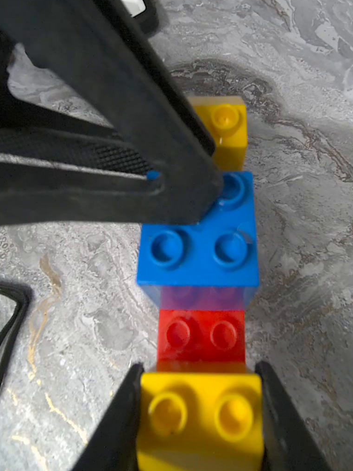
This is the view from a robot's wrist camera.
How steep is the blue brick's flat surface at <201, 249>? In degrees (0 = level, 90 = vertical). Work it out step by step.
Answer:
Normal (right, down, forward): (-0.04, -0.34, -0.94)
Up: (-0.11, -0.34, -0.94)
Result: 4°
